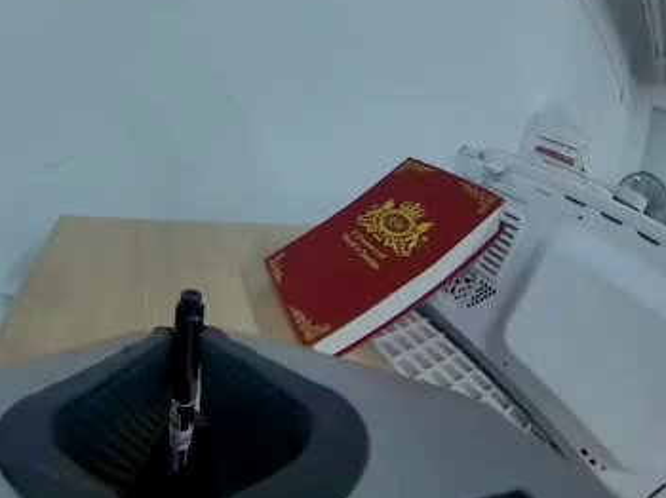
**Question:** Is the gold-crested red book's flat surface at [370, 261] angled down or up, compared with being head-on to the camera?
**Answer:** up

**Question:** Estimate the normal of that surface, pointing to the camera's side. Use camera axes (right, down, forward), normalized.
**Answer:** [-0.33, -0.63, -0.70]

